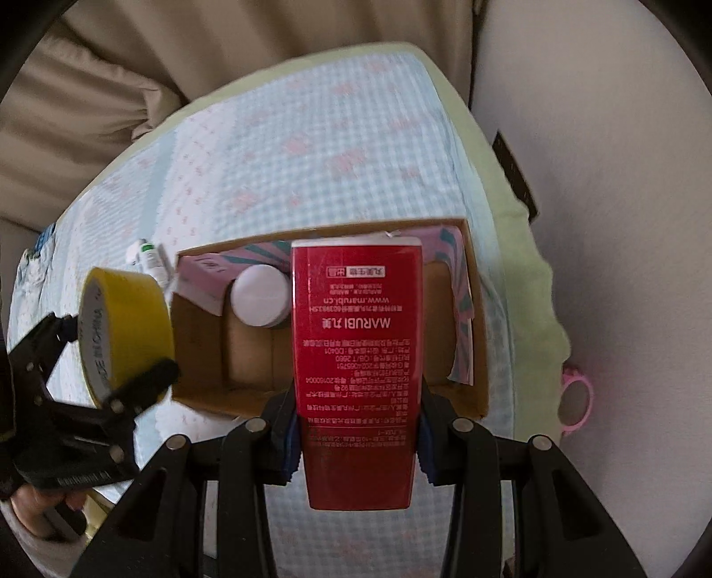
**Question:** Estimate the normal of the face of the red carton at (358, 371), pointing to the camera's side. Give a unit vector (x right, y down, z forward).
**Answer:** x=-0.03, y=-0.02, z=-1.00

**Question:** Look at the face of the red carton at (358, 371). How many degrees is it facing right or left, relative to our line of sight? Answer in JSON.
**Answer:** {"direction": "left", "degrees": 1}

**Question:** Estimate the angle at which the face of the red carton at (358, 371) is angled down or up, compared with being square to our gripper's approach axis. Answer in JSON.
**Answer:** {"direction": "up", "degrees": 13}

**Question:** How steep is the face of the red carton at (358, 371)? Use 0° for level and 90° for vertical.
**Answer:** 14°

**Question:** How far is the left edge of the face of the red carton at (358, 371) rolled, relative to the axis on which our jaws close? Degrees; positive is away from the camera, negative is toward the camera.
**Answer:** 1

